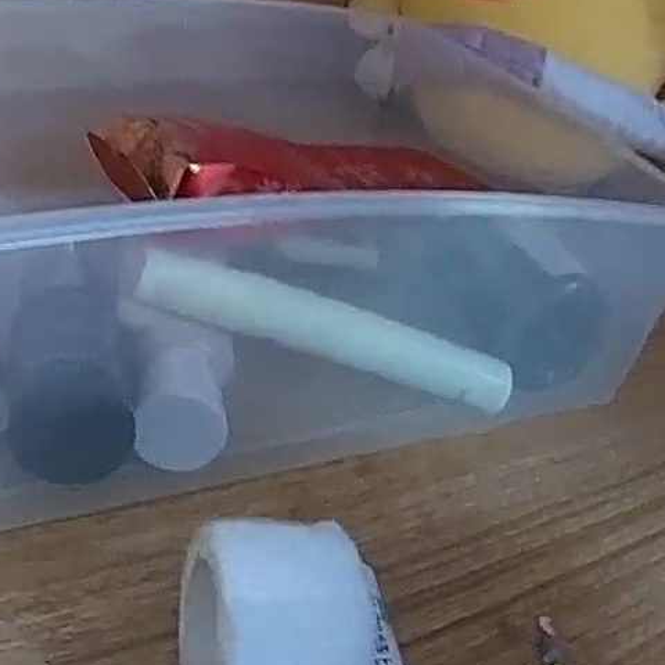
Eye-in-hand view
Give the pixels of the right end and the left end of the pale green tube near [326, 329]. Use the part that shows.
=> [510, 396] and [138, 272]
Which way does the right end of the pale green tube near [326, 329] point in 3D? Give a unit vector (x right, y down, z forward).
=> (0.61, 0.19, 0.77)
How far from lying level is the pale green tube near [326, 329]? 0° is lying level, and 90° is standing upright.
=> 23 deg
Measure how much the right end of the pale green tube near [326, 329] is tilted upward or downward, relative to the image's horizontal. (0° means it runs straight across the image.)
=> downward by 18 deg
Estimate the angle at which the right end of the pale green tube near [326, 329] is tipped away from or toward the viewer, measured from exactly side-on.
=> away from the viewer by 54 deg
